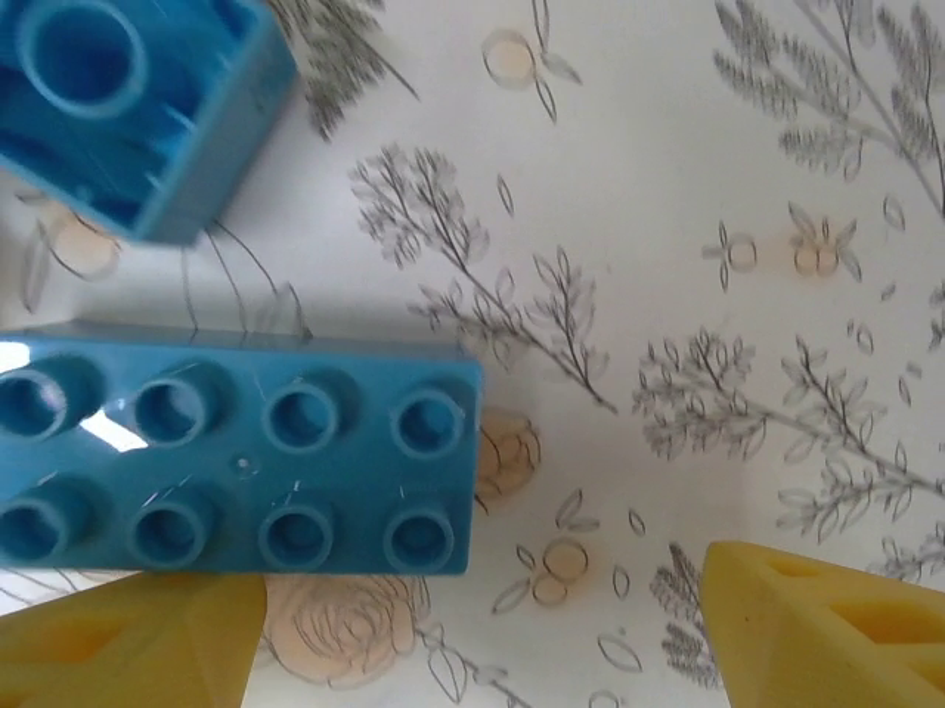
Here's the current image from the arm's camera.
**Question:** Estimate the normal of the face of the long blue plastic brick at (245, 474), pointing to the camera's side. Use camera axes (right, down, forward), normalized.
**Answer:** [0.13, 0.10, -0.99]

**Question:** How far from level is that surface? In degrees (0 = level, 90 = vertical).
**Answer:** 3 degrees

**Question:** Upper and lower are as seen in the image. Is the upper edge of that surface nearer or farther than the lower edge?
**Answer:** nearer

